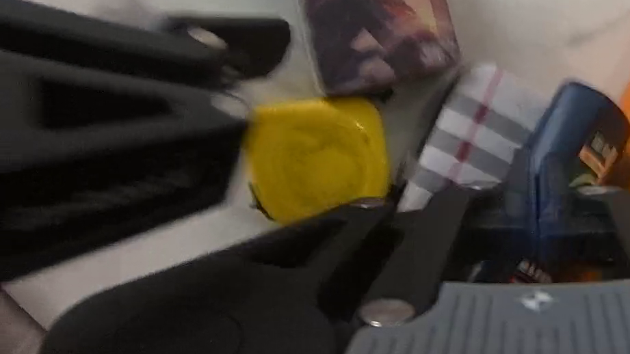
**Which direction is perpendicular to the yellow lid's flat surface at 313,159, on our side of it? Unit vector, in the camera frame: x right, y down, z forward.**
(0.05, 0.05, -1.00)

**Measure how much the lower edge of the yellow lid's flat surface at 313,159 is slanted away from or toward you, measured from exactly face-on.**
away by 1°

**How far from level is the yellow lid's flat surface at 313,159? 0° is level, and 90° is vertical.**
1°

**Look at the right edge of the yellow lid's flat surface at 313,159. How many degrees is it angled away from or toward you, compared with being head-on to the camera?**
away by 3°

